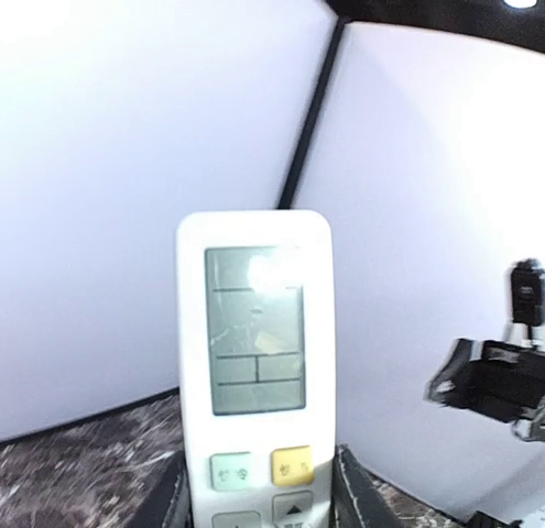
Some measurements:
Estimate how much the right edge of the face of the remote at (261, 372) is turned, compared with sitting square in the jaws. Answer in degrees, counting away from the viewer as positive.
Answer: 5
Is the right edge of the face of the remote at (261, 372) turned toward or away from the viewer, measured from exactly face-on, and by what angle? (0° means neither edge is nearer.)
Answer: 6° away.
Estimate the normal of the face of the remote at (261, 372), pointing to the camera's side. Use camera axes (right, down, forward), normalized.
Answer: (0.12, -0.07, -0.99)
